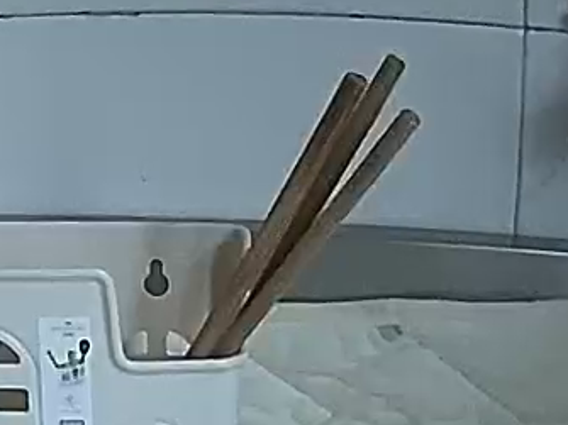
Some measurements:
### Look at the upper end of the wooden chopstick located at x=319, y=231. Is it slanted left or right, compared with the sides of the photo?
right

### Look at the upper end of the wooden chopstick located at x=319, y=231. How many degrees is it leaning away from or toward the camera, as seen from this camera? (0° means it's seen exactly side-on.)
toward the camera by 34 degrees

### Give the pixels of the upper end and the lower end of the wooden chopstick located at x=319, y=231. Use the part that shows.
x=415, y=113 and x=221, y=349

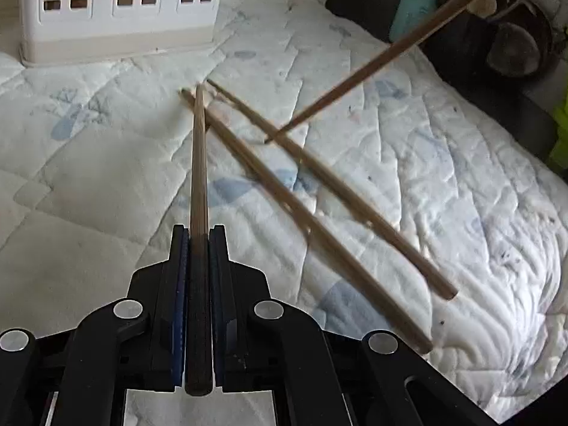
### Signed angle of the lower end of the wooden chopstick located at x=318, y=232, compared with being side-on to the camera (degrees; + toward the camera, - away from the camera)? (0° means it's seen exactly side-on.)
20

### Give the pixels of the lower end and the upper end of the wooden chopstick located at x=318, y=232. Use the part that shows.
x=428, y=351 and x=203, y=112

